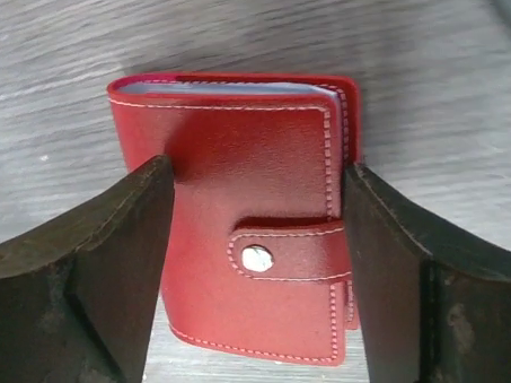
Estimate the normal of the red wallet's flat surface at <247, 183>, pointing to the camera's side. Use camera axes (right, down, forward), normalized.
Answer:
(-0.27, 0.54, -0.79)
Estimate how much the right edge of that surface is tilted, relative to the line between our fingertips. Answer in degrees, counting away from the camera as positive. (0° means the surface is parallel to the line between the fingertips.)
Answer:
-15
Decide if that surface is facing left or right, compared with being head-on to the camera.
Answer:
Left
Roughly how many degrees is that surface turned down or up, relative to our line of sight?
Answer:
34 deg down
